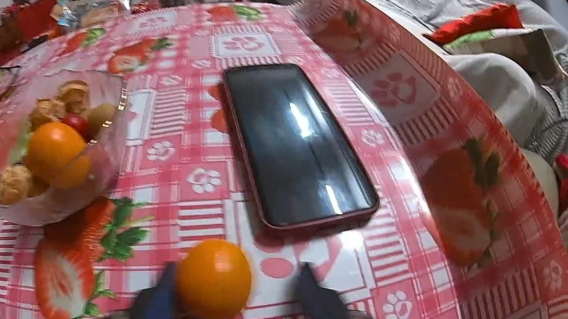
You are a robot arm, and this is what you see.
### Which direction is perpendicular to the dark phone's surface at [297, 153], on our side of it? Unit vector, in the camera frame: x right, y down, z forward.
x=0.14, y=-0.64, z=-0.76

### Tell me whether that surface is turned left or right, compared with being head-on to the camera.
Right.

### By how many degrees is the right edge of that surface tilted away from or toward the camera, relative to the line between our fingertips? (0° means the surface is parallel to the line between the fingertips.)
Toward by 1 deg.

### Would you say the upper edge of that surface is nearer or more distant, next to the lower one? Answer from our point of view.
More distant.

